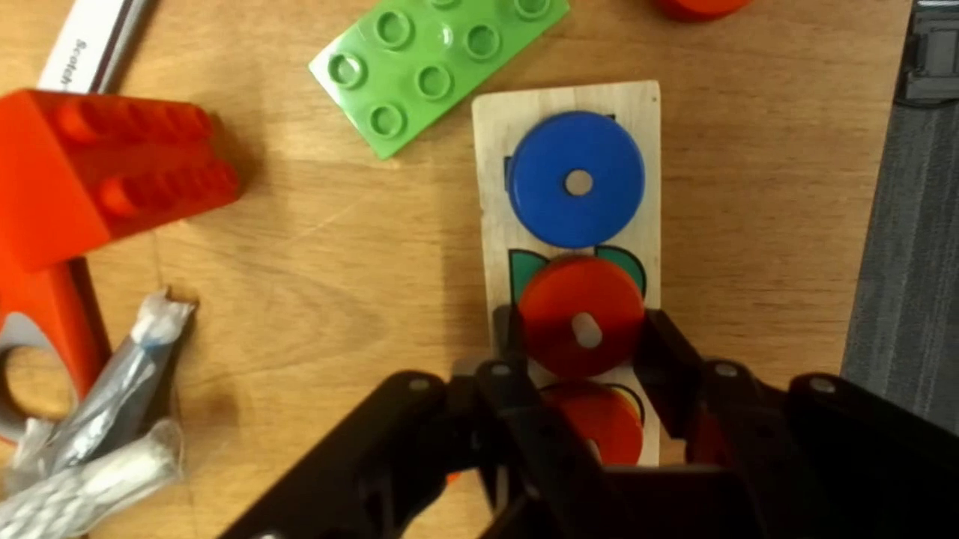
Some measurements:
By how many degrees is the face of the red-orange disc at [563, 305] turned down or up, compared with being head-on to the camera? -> Down by 17 degrees
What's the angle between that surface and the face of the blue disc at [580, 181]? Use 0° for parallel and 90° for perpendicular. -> 2 degrees
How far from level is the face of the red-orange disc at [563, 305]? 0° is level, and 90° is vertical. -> 2 degrees
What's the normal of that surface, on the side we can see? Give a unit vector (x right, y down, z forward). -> x=-0.01, y=0.22, z=-0.98
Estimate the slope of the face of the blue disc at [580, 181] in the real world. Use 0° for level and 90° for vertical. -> 4 degrees
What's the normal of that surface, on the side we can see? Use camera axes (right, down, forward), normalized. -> x=-0.04, y=0.20, z=-0.98
